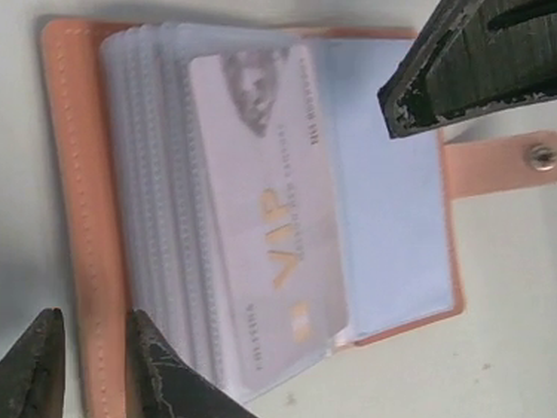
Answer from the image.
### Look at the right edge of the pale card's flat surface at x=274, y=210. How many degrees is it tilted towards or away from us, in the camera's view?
53° away.

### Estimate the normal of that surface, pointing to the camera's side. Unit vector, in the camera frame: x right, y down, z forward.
x=0.81, y=-0.05, z=-0.59

